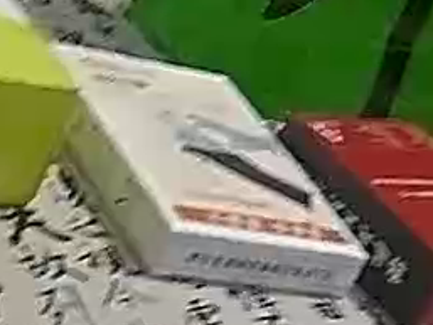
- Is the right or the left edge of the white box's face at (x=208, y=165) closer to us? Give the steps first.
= Normal (right, down, forward): (0.43, -0.81, -0.40)
Result: Left
